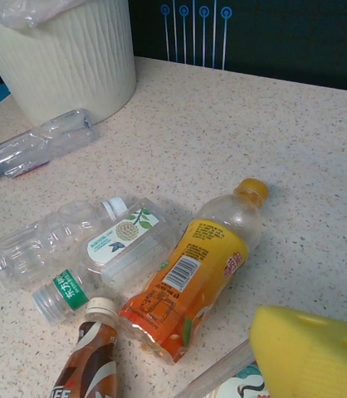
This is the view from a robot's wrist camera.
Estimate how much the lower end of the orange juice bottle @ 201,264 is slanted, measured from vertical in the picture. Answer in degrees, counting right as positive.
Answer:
-34
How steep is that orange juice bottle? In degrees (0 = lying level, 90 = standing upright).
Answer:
2 degrees
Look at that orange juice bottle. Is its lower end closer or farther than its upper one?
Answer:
closer
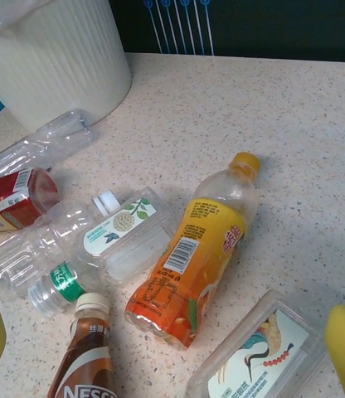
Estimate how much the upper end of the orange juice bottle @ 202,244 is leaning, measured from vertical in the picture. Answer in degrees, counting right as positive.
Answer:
28
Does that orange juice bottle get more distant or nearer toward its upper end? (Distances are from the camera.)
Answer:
more distant
